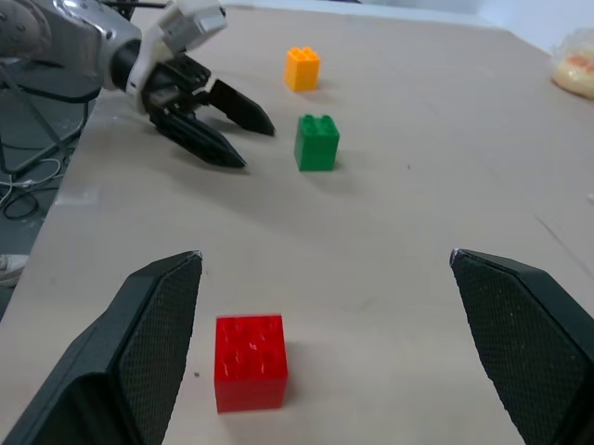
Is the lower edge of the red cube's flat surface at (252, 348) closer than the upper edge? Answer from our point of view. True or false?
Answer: true
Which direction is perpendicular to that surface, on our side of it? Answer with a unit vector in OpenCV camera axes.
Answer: x=0.09, y=-0.67, z=-0.74
